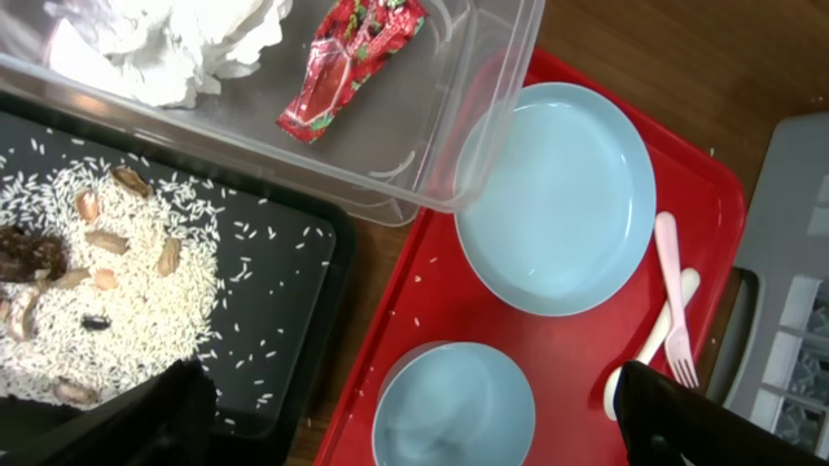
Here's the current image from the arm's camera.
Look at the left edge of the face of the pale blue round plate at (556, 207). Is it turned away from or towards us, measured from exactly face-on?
towards
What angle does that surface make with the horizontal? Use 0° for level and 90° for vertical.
1 degree
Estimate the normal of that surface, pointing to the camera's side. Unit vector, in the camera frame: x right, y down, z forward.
x=0.26, y=0.03, z=-0.96
